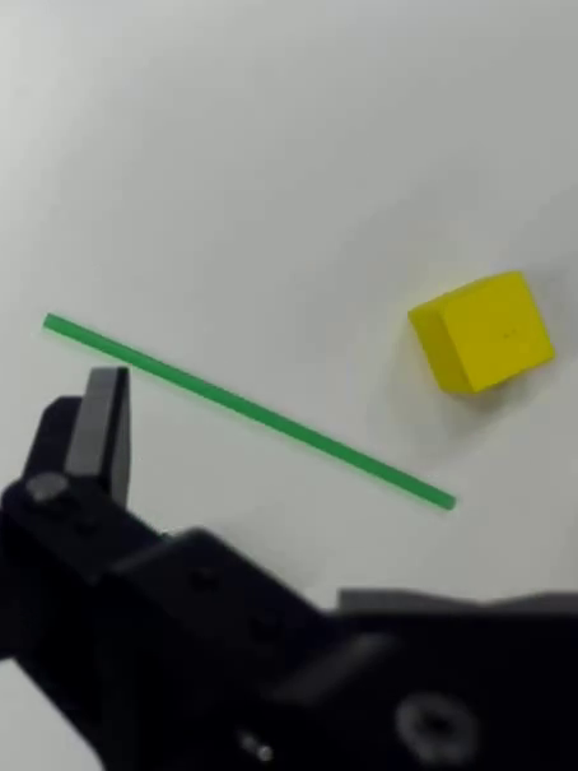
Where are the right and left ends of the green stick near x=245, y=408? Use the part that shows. x=455, y=504 and x=46, y=317
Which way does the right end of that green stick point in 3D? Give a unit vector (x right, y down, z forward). x=0.90, y=0.41, z=0.16
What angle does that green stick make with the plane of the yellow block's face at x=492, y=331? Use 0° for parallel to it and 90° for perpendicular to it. 3 degrees.
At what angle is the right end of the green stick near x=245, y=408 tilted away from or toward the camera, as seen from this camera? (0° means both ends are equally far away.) Away by 8 degrees.
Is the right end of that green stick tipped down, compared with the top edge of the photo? Yes.
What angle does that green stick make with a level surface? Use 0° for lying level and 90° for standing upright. 0 degrees.
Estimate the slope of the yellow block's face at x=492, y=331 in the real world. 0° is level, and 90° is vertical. 3 degrees.
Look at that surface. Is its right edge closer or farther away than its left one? Farther away.
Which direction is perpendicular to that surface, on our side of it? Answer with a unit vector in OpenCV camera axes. x=0.13, y=0.01, z=-0.99
